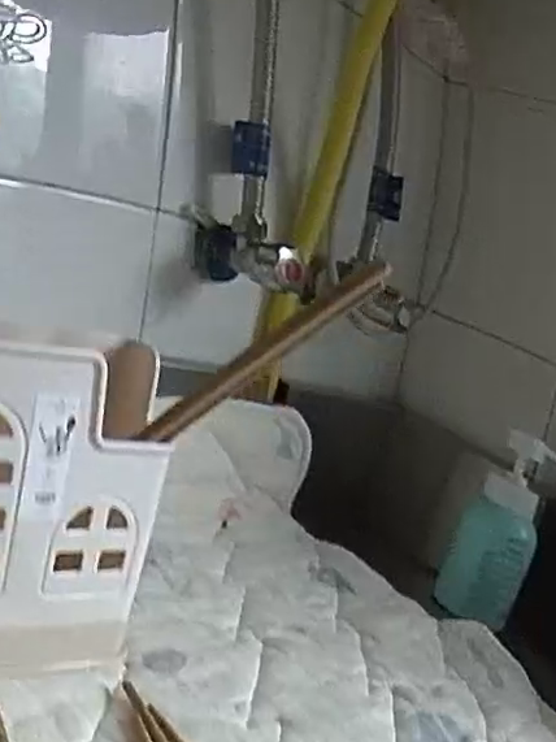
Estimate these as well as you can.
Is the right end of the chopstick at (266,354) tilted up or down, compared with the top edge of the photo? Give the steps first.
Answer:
Ends: right (389,267); left (143,446)
Result: Up
